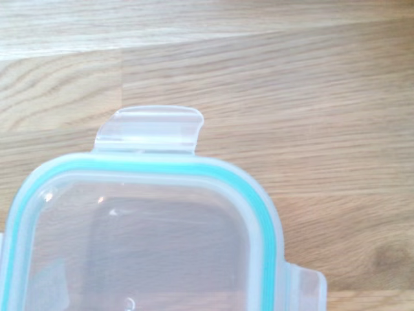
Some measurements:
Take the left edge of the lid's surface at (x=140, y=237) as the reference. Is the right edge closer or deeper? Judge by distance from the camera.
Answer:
Closer.
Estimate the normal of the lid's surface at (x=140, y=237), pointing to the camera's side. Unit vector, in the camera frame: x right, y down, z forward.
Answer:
x=-0.14, y=-0.14, z=-0.98
